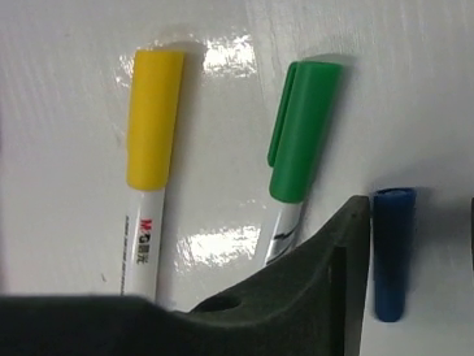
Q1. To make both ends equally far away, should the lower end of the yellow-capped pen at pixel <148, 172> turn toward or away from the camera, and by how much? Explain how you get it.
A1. Ends: lower <137, 300>; upper <159, 48>
Axis, upper to lower (right, down, forward): [-0.12, 0.91, 0.40]
Result: Turn it 25 deg toward the camera.

